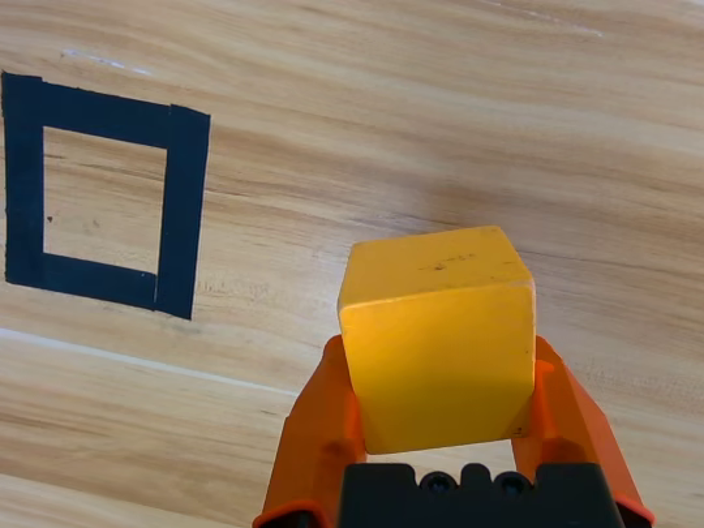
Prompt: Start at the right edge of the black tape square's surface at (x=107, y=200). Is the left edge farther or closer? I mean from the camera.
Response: Farther.

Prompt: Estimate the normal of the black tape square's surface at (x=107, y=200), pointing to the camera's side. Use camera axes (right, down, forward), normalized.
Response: (-0.19, 0.14, -0.97)

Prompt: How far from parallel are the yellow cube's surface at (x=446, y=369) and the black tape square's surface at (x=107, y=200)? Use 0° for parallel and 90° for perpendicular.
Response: 13 degrees.

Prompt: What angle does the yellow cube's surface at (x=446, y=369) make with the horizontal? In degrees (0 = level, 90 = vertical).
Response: 13 degrees.

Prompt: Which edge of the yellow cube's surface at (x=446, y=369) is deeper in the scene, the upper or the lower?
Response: The lower edge.

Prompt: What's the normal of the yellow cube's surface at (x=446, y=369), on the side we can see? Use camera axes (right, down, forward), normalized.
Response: (-0.09, 0.34, -0.94)

